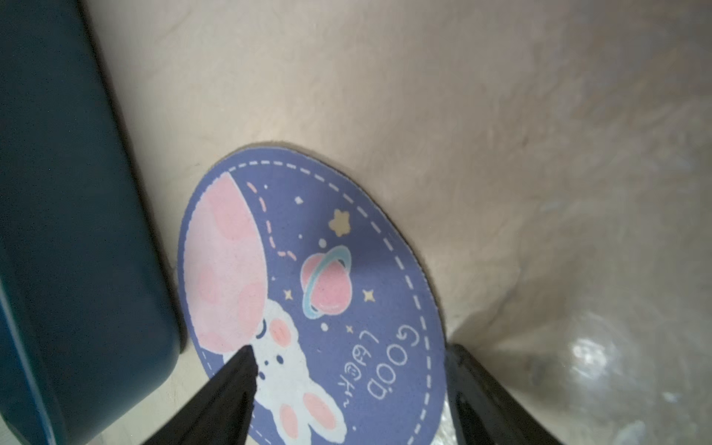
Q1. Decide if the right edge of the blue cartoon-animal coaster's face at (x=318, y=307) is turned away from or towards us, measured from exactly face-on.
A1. towards us

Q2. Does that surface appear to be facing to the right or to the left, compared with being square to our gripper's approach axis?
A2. to the left

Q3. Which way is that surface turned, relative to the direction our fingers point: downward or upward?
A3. upward

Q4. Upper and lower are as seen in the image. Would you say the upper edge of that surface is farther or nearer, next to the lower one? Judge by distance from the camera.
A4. nearer

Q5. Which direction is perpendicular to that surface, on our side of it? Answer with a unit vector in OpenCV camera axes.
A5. [-0.44, 0.19, -0.88]

